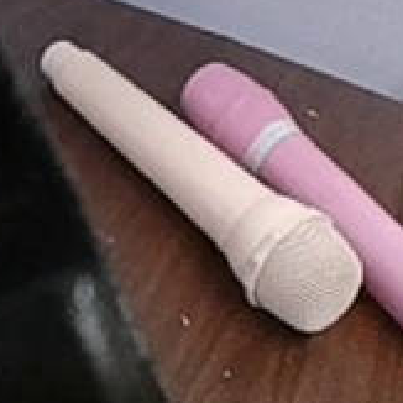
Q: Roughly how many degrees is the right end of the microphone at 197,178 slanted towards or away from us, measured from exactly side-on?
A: 41 degrees towards
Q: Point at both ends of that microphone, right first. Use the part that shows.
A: 344,312 and 45,51
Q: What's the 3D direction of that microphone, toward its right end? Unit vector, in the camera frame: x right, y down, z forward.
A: x=0.60, y=0.53, z=-0.60
